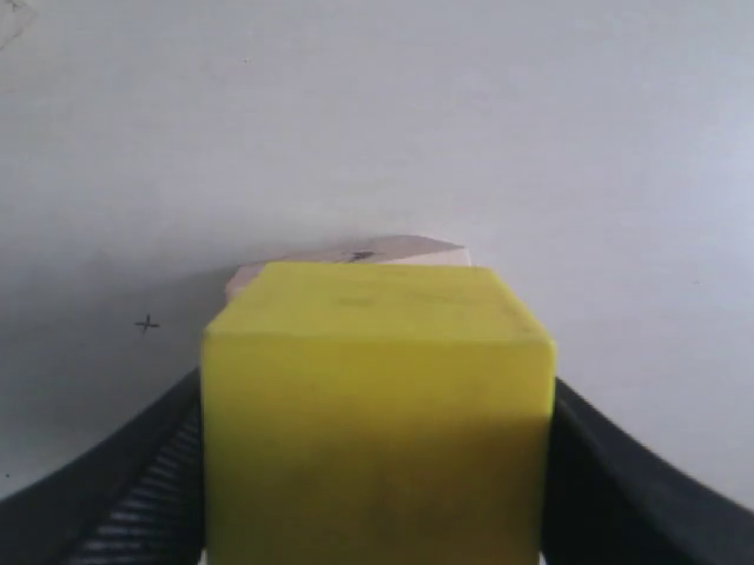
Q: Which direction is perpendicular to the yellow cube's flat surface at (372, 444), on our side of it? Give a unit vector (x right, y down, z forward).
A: x=0.04, y=0.18, z=-0.98
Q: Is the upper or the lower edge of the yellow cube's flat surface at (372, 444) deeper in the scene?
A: lower
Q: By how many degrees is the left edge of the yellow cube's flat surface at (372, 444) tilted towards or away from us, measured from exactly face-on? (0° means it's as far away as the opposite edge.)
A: towards by 2°
